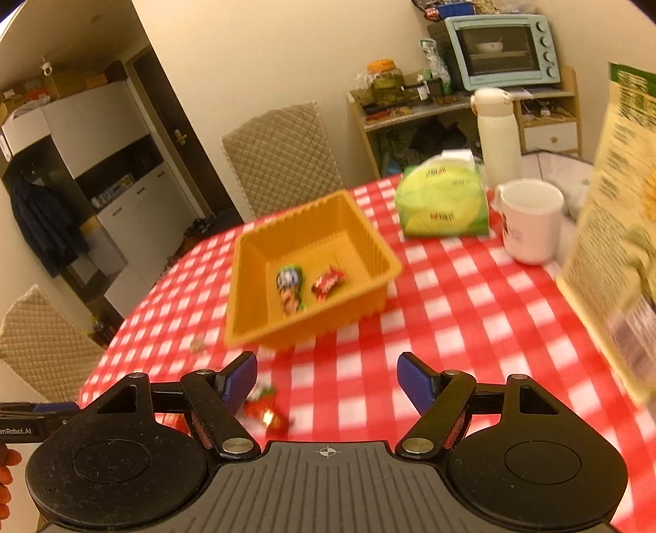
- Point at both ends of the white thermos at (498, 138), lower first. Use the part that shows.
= (504, 189) and (489, 87)
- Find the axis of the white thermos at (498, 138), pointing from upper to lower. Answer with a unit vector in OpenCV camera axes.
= x=0.33, y=0.80, z=0.51
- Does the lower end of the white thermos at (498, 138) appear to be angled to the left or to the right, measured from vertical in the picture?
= To the right
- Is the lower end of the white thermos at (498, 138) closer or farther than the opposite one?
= Farther
